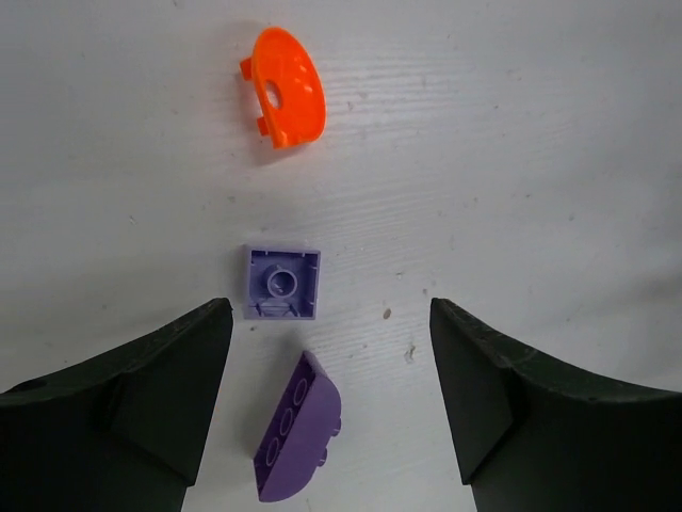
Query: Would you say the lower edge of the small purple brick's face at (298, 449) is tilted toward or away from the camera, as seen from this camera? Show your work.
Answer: Normal (right, down, forward): [0.28, 0.12, -0.95]
Result: Away.
